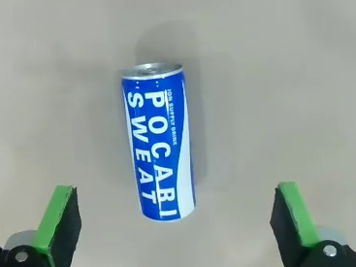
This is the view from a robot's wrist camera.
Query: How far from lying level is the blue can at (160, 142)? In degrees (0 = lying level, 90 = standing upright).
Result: 1 degree
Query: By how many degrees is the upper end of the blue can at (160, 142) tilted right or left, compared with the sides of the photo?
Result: 5 degrees left
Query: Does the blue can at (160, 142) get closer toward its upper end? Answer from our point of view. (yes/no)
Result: yes
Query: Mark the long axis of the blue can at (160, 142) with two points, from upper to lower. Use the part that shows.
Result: (153, 63) and (168, 220)
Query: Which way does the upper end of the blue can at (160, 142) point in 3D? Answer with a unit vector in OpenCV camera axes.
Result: (-0.07, -0.93, -0.36)
